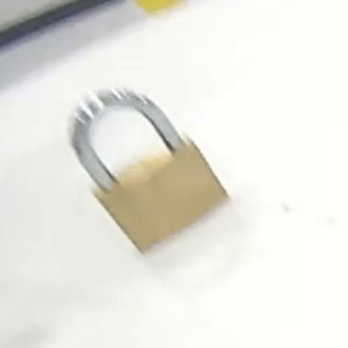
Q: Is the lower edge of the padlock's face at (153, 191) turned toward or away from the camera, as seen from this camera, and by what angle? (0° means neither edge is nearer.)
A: Away by 18 degrees.
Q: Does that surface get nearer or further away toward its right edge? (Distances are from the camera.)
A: Further away.
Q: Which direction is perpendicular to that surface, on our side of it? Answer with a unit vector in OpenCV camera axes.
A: (0.31, 0.28, -0.91)
